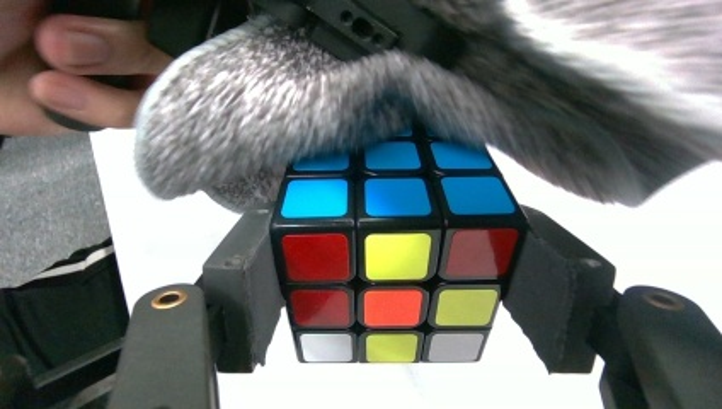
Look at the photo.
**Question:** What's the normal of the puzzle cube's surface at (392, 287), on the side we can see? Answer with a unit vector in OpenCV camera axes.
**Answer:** (0.02, 0.52, -0.85)

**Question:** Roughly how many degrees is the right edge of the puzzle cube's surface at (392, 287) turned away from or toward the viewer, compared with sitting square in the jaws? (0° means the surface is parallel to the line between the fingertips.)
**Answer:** 1° away from the viewer

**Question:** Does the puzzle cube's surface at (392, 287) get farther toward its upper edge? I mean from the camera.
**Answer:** no

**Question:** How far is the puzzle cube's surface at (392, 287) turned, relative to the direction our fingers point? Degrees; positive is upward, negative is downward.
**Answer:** -13

